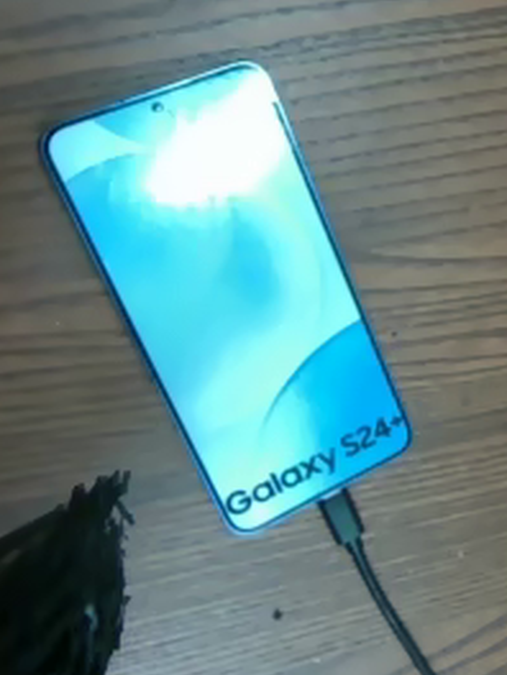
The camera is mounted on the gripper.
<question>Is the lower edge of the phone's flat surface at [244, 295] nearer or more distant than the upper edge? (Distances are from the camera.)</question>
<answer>more distant</answer>
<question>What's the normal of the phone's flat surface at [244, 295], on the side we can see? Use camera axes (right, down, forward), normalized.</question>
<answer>[0.11, 0.21, -0.97]</answer>
